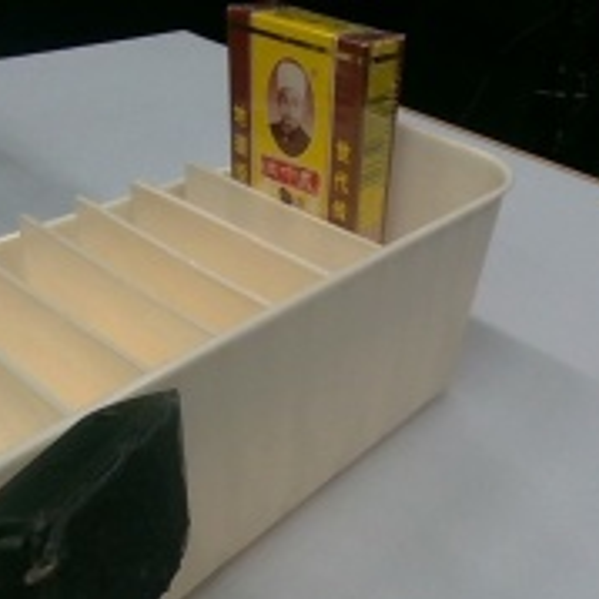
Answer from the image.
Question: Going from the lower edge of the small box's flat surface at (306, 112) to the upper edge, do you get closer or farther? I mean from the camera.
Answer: Closer.

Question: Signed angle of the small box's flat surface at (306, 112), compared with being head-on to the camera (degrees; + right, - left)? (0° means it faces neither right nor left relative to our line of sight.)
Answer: -39

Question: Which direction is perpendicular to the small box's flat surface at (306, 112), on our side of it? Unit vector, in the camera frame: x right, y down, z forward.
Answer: (-0.62, 0.38, -0.69)

